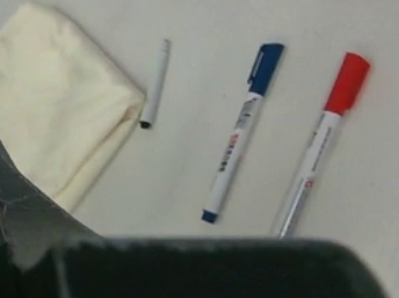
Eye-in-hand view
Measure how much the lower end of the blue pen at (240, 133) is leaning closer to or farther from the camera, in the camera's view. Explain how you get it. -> Ends: lower (207, 222); upper (274, 42)
Axis, upper to lower (right, down, forward): x=-0.35, y=0.93, z=-0.13
Result: 10 degrees closer
